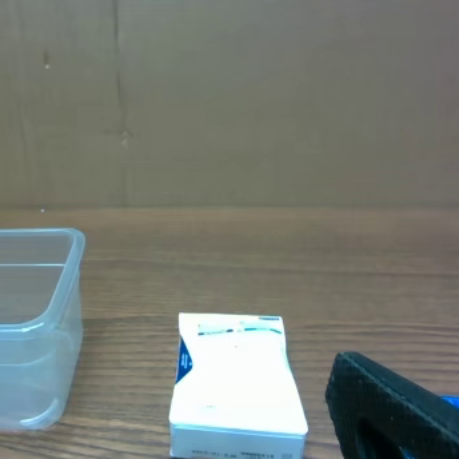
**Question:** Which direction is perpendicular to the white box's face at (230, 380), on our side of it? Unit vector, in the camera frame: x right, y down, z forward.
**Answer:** [-0.03, -0.90, -0.43]

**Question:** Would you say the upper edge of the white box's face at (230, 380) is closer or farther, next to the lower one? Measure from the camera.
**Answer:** farther

